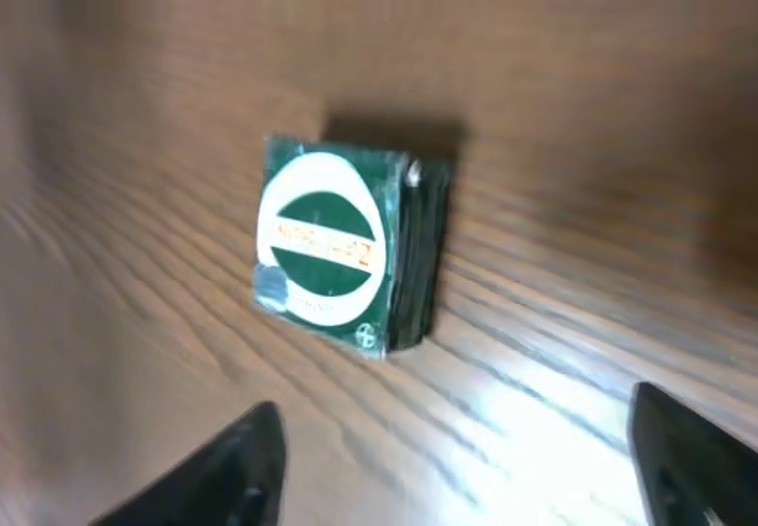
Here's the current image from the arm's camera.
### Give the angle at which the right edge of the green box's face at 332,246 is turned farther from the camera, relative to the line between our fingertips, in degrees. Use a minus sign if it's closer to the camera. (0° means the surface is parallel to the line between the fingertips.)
-28

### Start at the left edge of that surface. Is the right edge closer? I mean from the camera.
Yep.

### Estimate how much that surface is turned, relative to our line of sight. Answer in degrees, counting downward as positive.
6

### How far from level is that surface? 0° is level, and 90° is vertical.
2°.

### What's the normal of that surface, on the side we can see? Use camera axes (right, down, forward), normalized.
x=-0.59, y=0.11, z=-0.80

